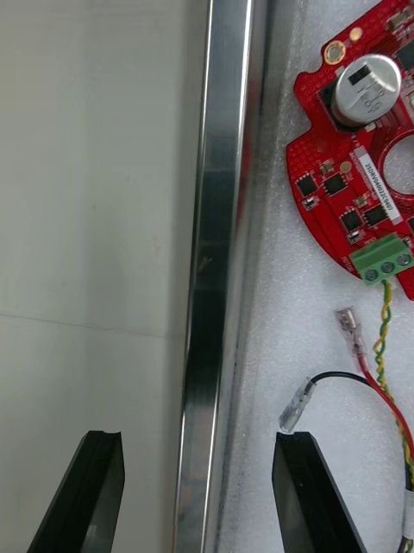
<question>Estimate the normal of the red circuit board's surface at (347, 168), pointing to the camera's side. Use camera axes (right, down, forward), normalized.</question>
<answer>x=-0.19, y=0.29, z=-0.94</answer>
